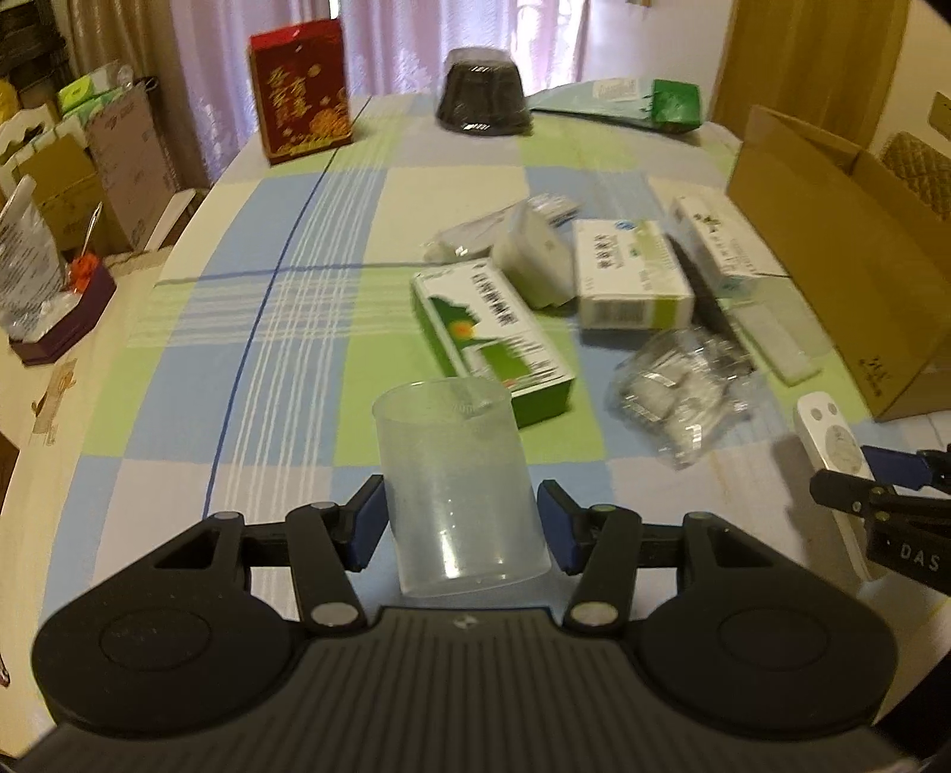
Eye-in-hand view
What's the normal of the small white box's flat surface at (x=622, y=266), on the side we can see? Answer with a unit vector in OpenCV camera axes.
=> x=-0.14, y=-0.72, z=-0.68
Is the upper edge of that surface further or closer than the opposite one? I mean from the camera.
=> Further.
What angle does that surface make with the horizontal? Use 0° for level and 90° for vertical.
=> 14°.
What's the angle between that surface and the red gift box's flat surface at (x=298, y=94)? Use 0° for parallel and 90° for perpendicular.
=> 76°.
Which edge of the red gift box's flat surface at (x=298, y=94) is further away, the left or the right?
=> Right.
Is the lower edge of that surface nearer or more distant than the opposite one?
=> More distant.
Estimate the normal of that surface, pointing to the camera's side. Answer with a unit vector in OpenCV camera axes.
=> x=0.49, y=0.72, z=-0.50
